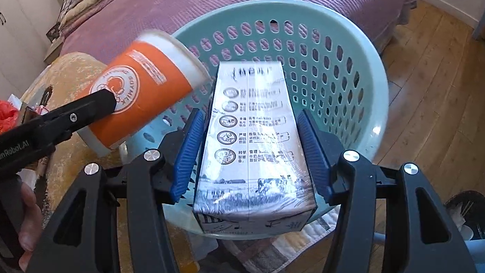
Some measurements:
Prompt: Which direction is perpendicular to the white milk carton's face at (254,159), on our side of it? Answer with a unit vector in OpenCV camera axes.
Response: (-0.01, -0.63, -0.78)

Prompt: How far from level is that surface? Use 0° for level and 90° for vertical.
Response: 21 degrees.

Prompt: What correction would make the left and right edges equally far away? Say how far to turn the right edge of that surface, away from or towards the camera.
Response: Turn it towards the camera by 2 degrees.

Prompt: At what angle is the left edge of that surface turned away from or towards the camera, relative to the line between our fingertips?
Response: Towards by 1 degree.

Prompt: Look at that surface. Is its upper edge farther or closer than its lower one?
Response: Farther.

